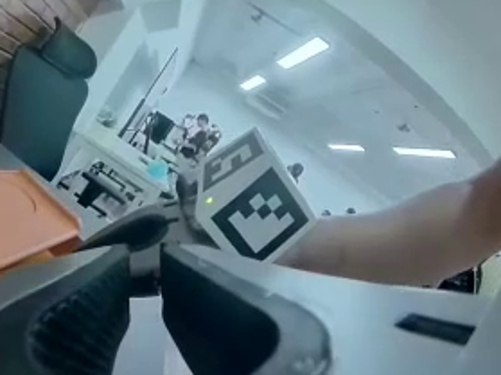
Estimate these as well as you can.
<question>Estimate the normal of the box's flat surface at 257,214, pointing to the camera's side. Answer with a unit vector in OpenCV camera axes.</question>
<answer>x=0.39, y=0.23, z=-0.89</answer>
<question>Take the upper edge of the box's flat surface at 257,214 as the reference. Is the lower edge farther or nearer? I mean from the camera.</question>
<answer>farther</answer>
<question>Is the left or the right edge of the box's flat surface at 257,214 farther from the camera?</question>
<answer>right</answer>
